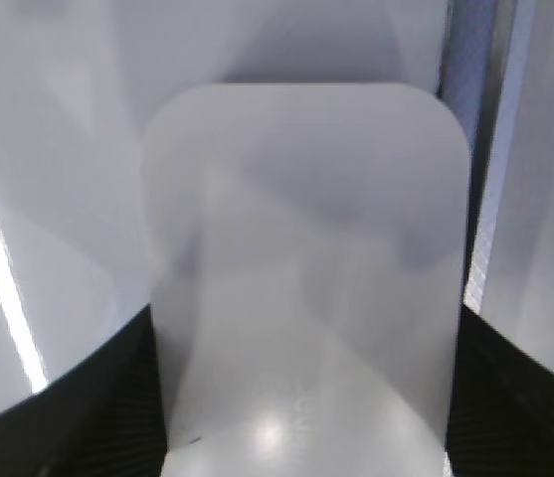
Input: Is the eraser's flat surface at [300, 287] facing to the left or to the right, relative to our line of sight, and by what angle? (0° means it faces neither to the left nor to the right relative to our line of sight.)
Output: left by 1°
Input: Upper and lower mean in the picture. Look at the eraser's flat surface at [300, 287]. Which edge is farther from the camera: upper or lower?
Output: lower
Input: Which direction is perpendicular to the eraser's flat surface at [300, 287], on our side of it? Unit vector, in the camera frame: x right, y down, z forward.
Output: [-0.06, 0.21, -0.97]
